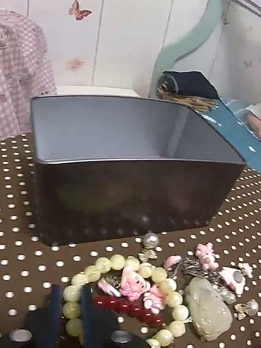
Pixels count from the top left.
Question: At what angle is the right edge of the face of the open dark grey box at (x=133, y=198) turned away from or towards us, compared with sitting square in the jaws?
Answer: 9° away

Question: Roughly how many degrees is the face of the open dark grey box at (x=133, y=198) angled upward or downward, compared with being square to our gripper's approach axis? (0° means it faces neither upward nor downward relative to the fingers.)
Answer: 38° down

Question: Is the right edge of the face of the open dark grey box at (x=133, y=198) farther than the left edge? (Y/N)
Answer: Y

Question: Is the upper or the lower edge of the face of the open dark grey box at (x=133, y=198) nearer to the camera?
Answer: upper

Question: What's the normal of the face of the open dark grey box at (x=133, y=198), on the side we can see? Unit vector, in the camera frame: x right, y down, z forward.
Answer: (0.33, 0.63, -0.70)

